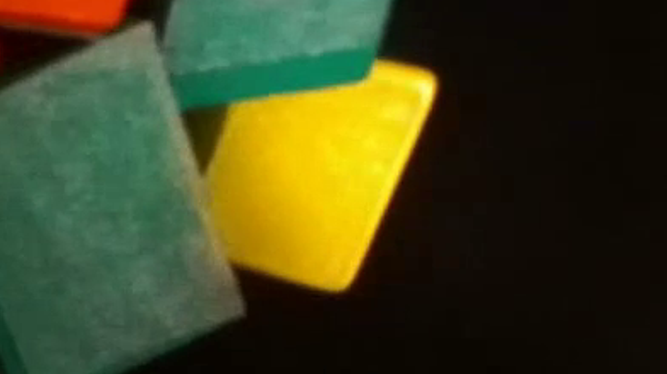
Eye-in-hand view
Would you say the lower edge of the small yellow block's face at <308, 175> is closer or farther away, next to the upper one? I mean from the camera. Farther away
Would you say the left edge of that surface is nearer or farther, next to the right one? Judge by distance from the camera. Nearer
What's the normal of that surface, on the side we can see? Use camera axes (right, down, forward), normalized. [0.35, 0.31, -0.88]
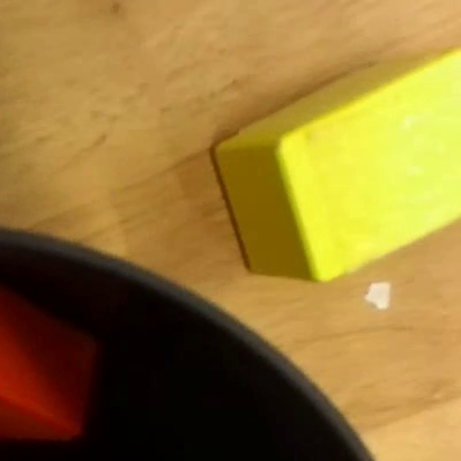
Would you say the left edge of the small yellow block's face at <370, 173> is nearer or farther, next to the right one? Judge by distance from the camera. Nearer
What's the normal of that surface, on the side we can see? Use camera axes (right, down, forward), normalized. [0.55, 0.06, -0.83]
